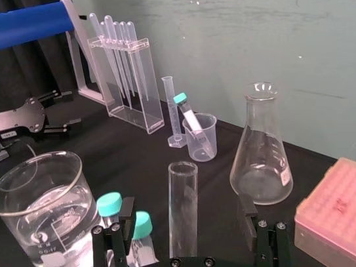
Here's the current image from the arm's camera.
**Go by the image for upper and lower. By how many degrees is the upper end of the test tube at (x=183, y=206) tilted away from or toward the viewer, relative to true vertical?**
away by 16 degrees

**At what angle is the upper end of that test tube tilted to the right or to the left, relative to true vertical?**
right by 10 degrees

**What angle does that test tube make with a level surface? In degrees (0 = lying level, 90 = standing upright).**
71 degrees

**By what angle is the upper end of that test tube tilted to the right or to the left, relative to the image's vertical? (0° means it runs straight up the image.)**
0 degrees

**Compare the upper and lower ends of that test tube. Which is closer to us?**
upper

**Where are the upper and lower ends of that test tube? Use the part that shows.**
(x=182, y=161) and (x=183, y=257)

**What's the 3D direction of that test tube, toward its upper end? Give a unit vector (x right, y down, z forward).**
(-0.01, -0.96, -0.28)

